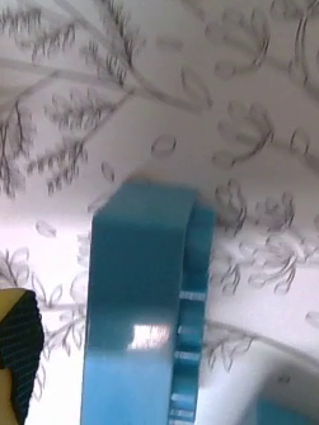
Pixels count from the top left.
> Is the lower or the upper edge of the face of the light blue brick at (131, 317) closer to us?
Upper
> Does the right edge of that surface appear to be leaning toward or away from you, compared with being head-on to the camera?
Toward
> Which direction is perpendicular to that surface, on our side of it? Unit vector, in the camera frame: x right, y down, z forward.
x=-0.13, y=0.29, z=-0.95
